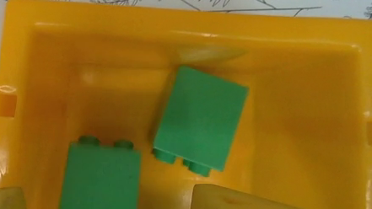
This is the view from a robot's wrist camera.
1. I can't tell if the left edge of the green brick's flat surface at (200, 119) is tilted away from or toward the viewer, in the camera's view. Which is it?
Toward
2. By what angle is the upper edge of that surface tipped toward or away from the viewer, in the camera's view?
3 degrees toward
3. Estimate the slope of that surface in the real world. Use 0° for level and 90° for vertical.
4 degrees
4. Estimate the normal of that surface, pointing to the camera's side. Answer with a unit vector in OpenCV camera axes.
(0.13, 0.02, -0.99)
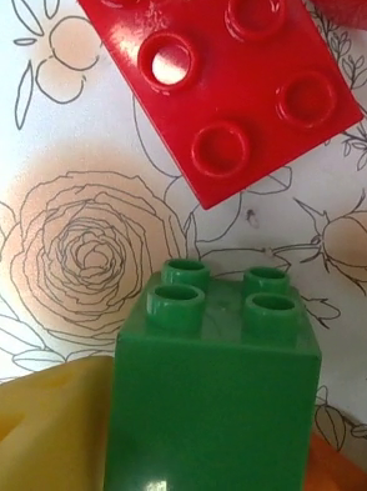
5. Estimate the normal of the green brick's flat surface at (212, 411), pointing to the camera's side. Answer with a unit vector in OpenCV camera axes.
(-0.12, 0.25, -0.96)
